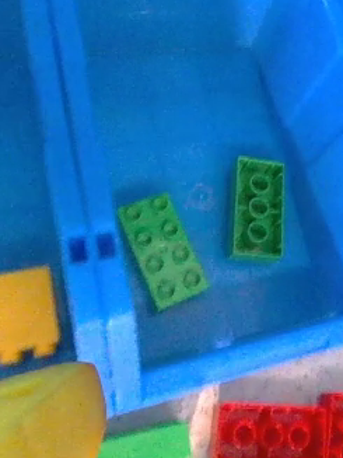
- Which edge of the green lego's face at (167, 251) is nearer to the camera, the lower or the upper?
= The lower edge
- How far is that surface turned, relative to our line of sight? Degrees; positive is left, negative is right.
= -6
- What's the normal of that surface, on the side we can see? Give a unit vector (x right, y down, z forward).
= x=0.11, y=-0.25, z=-0.96
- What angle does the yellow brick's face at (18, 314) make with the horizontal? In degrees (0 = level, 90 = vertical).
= 2°
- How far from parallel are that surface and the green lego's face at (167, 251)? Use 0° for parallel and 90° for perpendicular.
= 0°
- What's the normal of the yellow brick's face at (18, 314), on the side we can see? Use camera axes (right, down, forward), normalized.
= x=0.12, y=-0.25, z=-0.96
